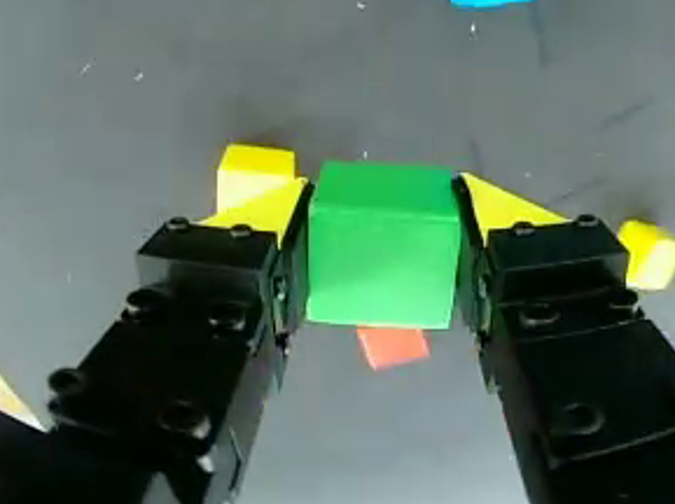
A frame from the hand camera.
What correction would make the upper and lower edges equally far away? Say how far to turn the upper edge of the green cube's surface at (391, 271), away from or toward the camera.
Turn it away from the camera by 32 degrees
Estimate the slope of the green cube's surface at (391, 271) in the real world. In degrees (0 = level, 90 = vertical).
13 degrees
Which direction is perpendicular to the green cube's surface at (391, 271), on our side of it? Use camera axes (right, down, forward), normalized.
x=-0.15, y=0.50, z=-0.85
